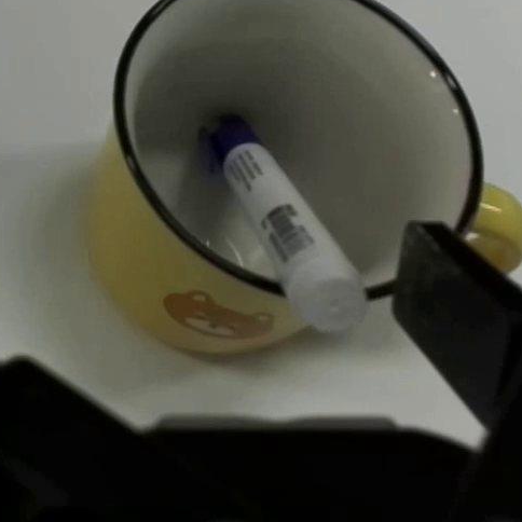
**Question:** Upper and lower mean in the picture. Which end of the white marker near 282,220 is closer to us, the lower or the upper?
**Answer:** The lower end.

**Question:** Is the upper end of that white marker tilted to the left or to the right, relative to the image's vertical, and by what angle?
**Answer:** 32 degrees to the left.

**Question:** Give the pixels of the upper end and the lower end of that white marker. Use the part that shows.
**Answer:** 219,119 and 350,328

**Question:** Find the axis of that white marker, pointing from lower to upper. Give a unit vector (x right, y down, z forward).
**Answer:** x=-0.20, y=-0.43, z=0.88

